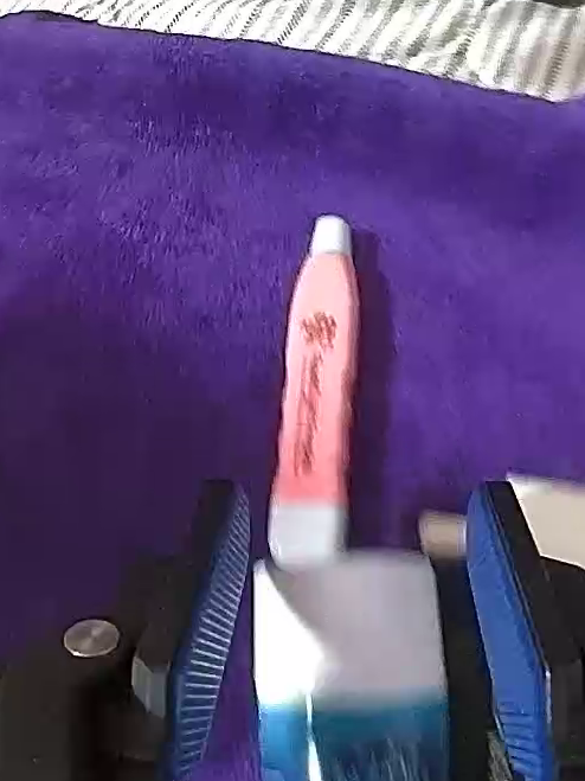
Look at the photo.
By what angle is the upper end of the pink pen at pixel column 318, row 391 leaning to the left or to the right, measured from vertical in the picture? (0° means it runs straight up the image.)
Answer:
5° right
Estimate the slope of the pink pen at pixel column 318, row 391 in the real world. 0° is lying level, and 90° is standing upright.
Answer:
1°
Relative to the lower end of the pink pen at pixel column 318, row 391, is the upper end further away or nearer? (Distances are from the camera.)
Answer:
further away
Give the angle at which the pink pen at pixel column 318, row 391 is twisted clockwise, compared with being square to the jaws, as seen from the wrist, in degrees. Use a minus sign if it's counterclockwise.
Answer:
5
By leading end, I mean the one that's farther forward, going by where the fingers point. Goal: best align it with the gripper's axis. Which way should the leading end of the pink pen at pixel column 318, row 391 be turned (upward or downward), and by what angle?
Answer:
turn it 47° down
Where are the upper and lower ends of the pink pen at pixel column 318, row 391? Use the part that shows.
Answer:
column 335, row 217 and column 303, row 566
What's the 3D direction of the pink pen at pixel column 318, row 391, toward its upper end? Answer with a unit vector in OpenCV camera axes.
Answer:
(0.10, -0.92, 0.37)
